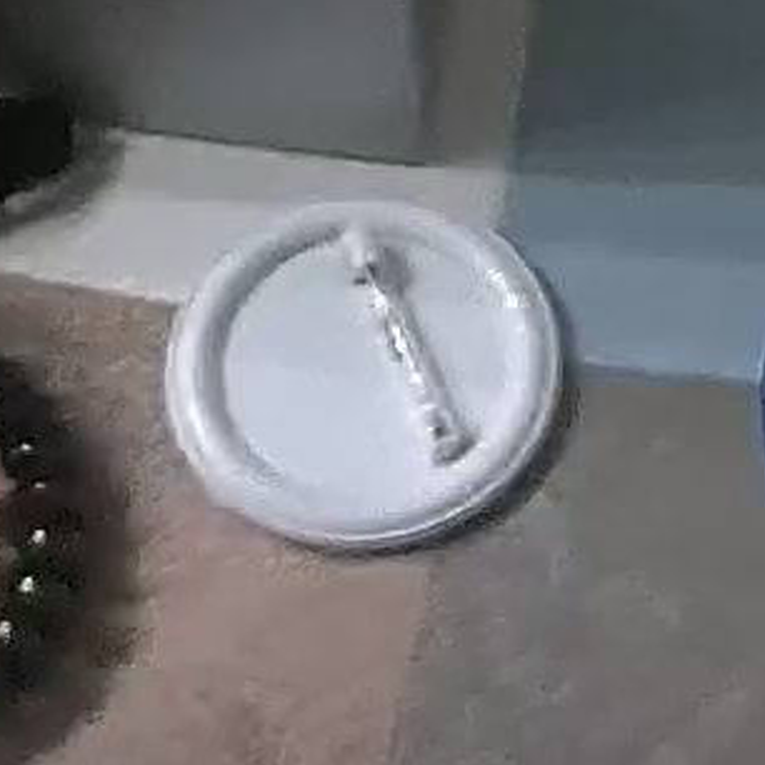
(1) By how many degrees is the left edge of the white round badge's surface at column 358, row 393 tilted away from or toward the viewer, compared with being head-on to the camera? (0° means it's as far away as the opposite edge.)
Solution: away from the viewer by 6 degrees
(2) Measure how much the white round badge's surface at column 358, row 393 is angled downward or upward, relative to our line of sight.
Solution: upward by 26 degrees
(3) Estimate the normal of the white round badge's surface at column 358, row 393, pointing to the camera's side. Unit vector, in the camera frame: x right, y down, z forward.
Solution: x=-0.08, y=-0.44, z=-0.89
